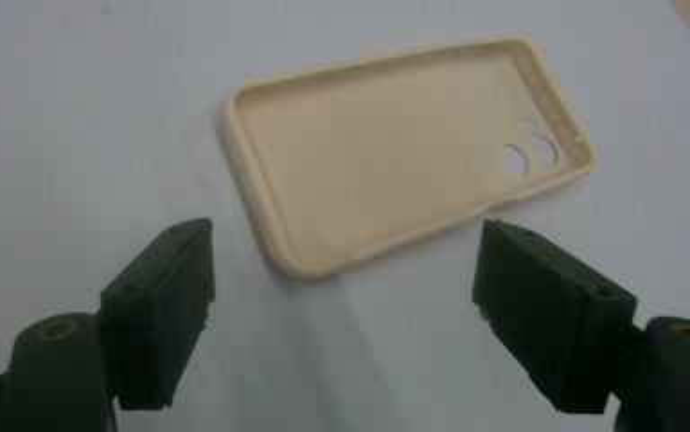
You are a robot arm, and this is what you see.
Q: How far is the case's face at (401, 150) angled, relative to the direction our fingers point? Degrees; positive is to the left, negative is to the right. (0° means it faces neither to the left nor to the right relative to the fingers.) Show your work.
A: Normal (right, down, forward): x=0.34, y=-0.31, z=-0.89
Fingers: x=-0.09, y=-0.29, z=0.95
Result: -17
